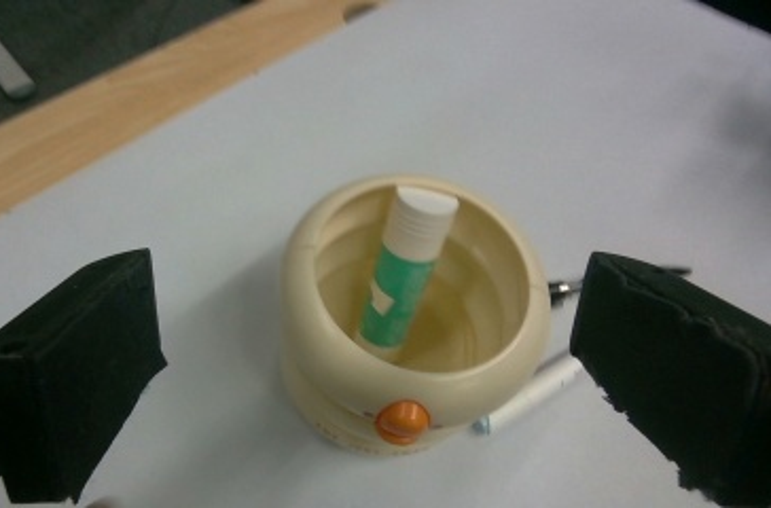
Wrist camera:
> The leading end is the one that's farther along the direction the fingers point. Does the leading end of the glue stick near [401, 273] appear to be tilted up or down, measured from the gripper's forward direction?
down
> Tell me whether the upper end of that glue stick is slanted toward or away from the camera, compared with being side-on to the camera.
toward the camera
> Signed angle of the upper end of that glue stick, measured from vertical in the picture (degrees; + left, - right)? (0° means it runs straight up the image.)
-18
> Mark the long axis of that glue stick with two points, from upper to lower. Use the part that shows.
[429, 189] and [374, 356]
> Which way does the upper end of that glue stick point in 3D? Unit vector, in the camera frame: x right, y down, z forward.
(0.21, -0.75, -0.63)
